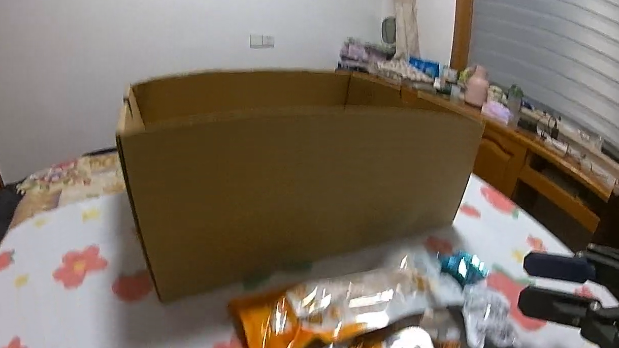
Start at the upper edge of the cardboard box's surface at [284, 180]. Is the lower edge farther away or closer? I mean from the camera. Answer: farther away
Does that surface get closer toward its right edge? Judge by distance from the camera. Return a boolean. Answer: false
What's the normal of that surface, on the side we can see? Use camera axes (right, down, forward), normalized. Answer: (0.48, 0.44, -0.76)
